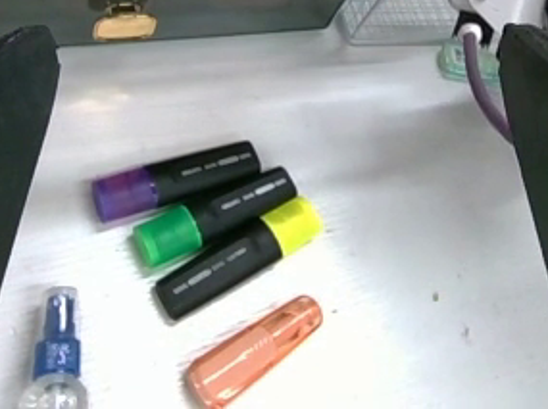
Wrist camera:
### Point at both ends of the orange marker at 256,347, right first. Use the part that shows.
318,306 and 192,389

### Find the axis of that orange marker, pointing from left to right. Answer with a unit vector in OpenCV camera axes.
(0.78, -0.39, 0.50)

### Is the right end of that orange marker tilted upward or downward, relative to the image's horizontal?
up

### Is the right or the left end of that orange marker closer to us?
left

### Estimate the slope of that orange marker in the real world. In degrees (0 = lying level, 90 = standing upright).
3°

